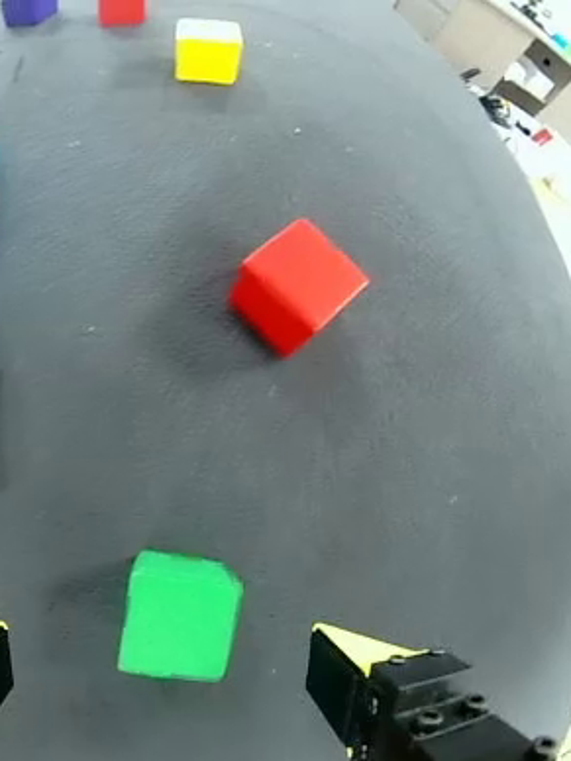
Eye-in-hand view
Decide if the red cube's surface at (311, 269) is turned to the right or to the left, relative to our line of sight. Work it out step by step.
Normal (right, down, forward): [0.29, -0.25, -0.92]
Result: to the right
